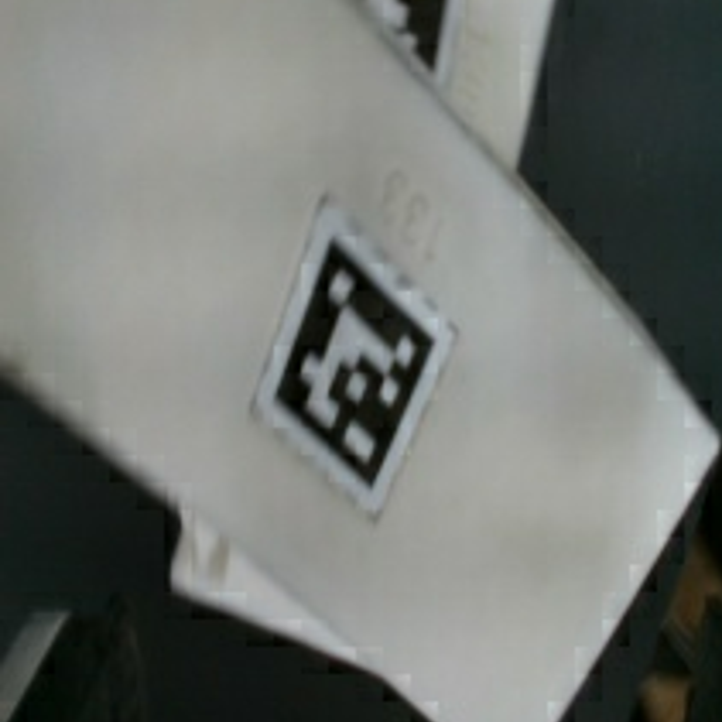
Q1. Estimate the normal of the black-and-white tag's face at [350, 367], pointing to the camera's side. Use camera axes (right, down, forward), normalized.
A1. [-0.02, 0.43, -0.90]

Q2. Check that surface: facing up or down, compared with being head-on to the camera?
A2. Down.

